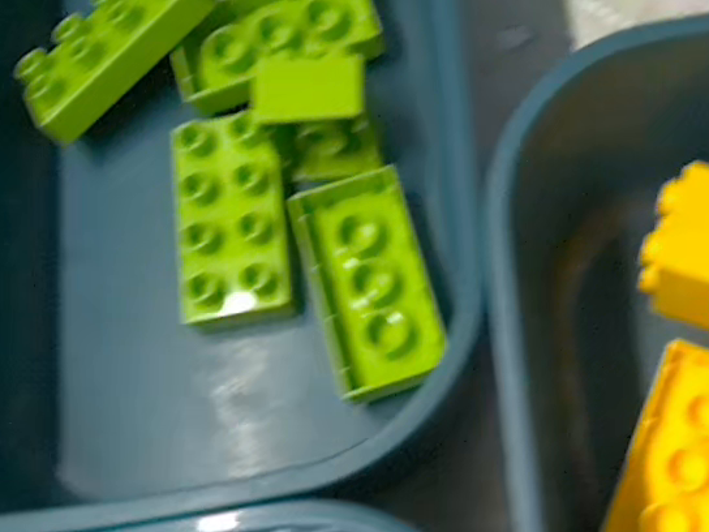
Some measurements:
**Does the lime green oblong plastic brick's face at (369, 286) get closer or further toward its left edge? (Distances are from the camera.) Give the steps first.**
Normal (right, down, forward): (-0.32, -0.40, -0.86)
Result: Further.

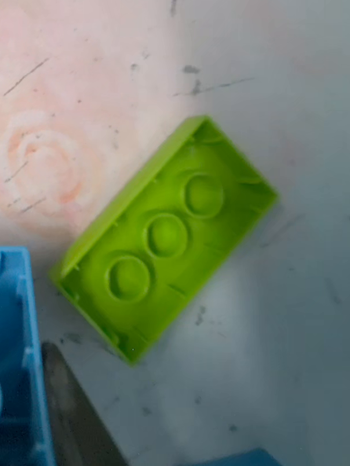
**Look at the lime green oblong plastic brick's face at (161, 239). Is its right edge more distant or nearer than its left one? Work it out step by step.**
Normal (right, down, forward): (0.51, 0.14, -0.85)
Result: More distant.

